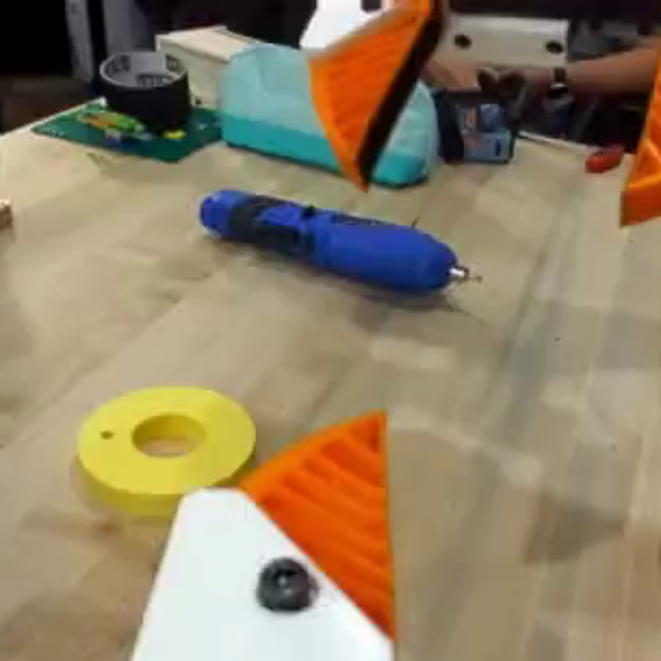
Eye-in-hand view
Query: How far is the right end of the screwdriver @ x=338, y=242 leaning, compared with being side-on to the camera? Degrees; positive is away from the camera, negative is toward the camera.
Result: -25
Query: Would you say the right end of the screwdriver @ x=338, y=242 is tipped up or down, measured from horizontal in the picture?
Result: Down.
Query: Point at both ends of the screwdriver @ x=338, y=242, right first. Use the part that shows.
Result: x=470, y=278 and x=200, y=204
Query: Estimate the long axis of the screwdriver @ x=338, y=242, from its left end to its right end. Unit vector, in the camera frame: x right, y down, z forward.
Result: [0.88, 0.27, -0.39]
